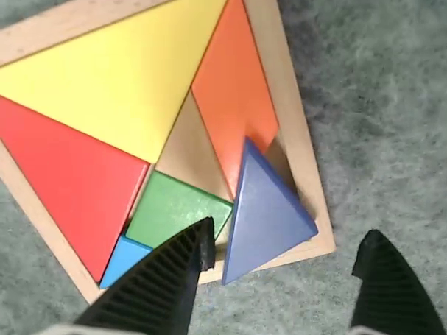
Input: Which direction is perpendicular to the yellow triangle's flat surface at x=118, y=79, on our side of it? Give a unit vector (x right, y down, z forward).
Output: [-0.13, 0.41, -0.90]
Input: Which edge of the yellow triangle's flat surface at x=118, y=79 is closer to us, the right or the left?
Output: the right edge
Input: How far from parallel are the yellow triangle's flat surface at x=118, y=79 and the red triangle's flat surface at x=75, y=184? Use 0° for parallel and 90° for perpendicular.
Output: 1 deg
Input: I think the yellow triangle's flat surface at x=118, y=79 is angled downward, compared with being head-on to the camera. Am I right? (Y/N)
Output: Y
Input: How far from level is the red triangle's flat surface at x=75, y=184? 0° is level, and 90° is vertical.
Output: 1 deg
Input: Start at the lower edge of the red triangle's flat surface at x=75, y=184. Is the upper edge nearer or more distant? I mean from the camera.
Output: nearer
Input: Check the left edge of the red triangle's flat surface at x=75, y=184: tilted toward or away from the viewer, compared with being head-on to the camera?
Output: away from the viewer
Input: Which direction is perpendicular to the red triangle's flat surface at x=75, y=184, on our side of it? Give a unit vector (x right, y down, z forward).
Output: [-0.13, 0.41, -0.90]
